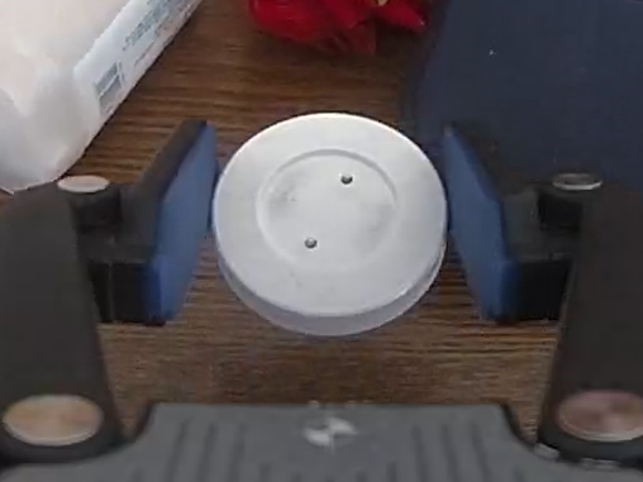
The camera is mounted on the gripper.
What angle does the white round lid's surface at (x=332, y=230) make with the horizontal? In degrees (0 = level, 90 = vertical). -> 23°
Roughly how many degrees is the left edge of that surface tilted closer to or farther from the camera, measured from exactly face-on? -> 2° farther
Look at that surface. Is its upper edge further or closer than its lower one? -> further
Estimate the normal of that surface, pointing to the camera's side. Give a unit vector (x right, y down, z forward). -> (-0.04, -0.17, -0.98)
